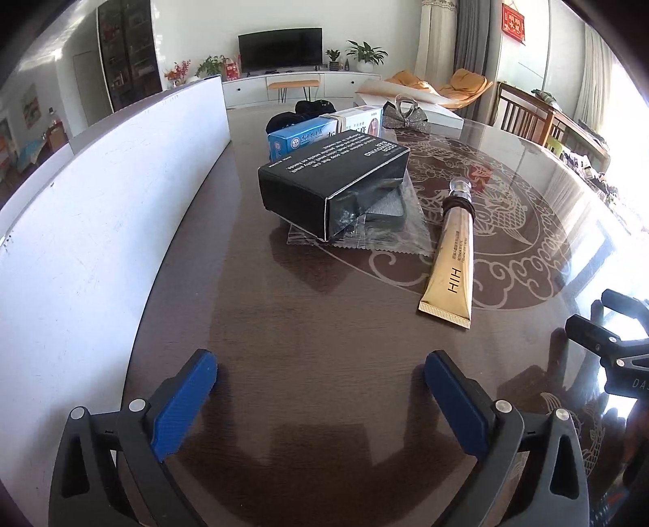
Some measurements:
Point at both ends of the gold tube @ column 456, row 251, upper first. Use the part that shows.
column 459, row 178 and column 445, row 324

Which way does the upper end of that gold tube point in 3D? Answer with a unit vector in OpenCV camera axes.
[0.38, -0.79, 0.47]

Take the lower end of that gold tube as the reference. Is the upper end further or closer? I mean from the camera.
Further

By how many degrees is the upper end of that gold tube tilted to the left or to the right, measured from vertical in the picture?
6° to the right

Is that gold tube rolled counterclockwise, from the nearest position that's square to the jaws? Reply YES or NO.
NO

